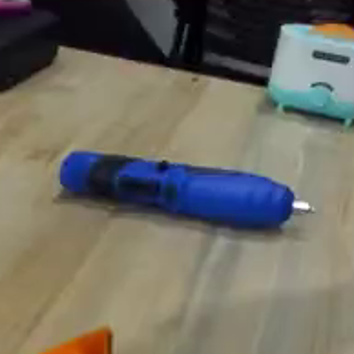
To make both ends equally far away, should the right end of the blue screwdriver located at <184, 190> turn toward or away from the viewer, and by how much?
Turn it 5° away from the viewer.
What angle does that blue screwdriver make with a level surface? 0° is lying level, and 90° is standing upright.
1°.
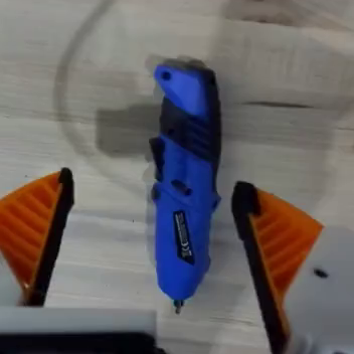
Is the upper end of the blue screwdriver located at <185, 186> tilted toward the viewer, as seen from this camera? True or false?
True.
